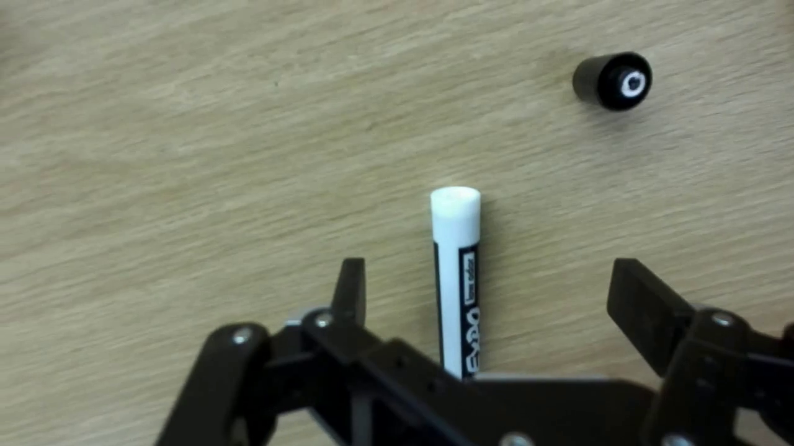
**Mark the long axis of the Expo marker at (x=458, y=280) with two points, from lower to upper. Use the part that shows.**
(x=459, y=379) and (x=456, y=186)

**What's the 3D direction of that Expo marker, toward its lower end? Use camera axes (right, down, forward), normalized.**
x=0.06, y=0.94, z=0.33

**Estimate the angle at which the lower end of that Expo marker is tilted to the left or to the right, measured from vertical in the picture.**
right by 1°

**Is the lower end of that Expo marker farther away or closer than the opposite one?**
farther away

